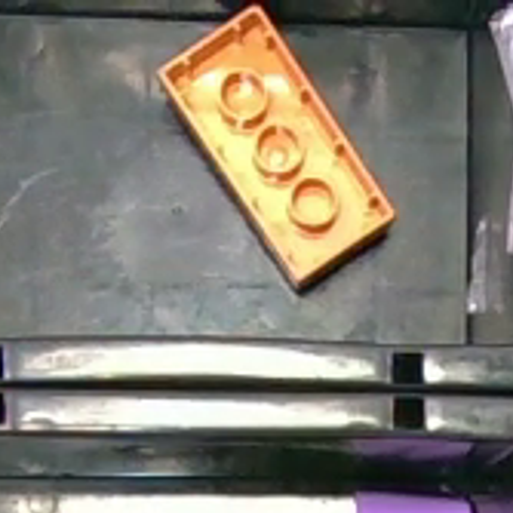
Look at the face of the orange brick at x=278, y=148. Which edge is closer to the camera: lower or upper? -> the lower edge
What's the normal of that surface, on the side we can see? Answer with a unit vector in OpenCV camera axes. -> x=-0.04, y=-0.22, z=-0.97
